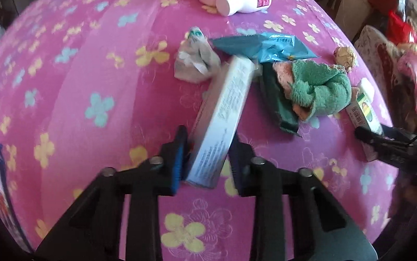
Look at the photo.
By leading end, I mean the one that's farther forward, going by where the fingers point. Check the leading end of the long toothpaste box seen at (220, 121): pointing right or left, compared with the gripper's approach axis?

right

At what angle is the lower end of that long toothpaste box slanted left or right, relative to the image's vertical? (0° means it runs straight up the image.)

20° left

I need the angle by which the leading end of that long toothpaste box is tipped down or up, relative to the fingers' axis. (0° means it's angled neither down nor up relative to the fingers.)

38° up

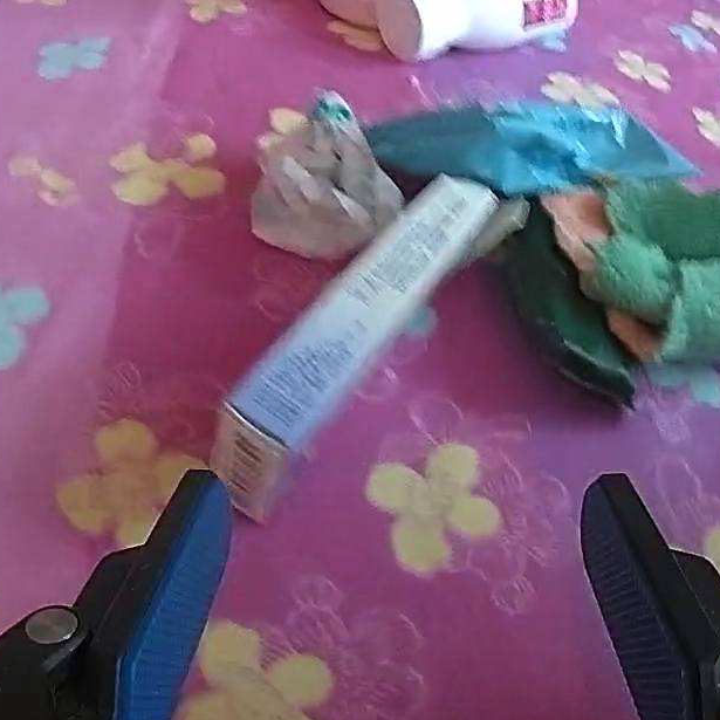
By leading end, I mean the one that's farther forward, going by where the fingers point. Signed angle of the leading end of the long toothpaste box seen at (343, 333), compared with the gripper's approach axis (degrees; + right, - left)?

31

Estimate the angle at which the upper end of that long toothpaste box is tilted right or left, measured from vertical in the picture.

39° right

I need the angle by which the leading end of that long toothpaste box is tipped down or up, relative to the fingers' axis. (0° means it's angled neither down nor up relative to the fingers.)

29° up

